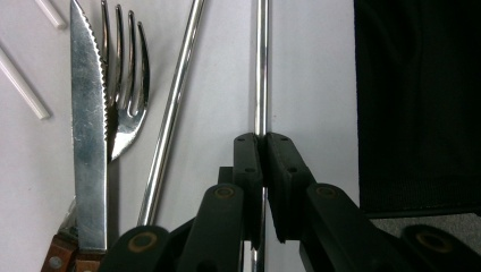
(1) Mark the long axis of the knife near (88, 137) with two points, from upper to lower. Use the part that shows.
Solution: (83, 2) and (95, 270)
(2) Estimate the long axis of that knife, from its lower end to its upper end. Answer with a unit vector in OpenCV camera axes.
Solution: [0.07, -0.98, -0.18]
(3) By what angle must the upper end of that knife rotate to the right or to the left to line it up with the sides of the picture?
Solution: Turn it to the right by 3 degrees.
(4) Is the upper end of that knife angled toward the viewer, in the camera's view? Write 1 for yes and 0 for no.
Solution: 1
